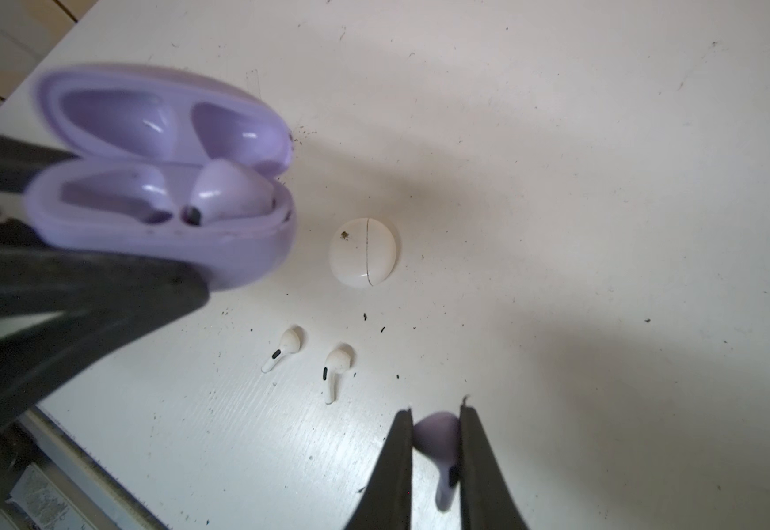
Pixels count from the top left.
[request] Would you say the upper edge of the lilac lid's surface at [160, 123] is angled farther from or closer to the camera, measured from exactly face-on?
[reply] closer to the camera
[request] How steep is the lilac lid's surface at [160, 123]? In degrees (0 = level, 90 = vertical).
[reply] 62°
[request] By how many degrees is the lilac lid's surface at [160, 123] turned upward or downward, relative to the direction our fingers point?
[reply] downward by 13°
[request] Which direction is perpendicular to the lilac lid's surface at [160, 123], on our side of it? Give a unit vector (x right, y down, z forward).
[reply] x=0.14, y=0.64, z=-0.75
